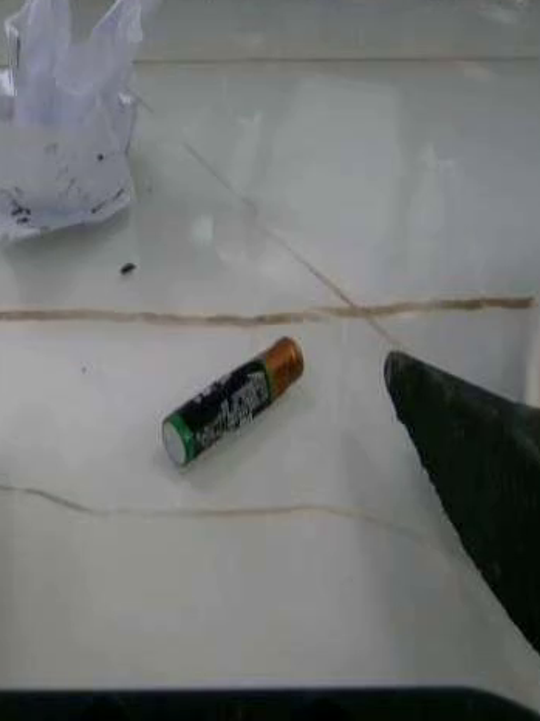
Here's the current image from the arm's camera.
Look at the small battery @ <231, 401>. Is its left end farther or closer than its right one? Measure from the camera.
closer
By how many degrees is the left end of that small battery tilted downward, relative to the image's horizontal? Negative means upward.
35
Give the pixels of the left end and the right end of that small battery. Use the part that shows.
<165, 448> and <301, 352>
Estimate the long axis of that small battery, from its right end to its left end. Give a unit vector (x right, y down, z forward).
(-0.66, 0.36, -0.66)
